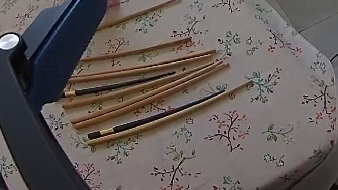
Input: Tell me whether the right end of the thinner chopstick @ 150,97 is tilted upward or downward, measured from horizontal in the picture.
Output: upward
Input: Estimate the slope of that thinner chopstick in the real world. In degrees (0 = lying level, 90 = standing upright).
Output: 1 deg
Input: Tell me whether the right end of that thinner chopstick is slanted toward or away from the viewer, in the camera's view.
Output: toward the viewer
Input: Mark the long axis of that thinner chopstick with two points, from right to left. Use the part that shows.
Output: 225,62 and 72,124
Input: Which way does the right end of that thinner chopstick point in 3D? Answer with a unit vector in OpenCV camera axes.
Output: [0.89, -0.44, -0.12]
